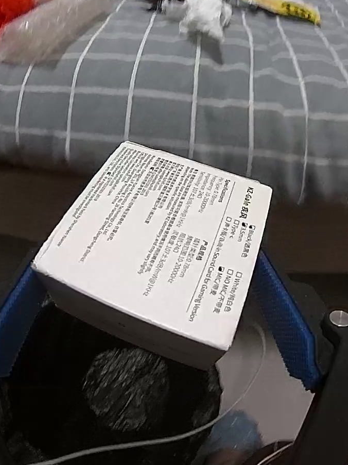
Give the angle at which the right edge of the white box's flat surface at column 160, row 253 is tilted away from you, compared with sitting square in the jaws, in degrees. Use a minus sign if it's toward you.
0
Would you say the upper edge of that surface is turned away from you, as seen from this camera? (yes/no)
Yes
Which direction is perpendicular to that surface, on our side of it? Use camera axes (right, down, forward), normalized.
(0.06, -0.53, -0.84)
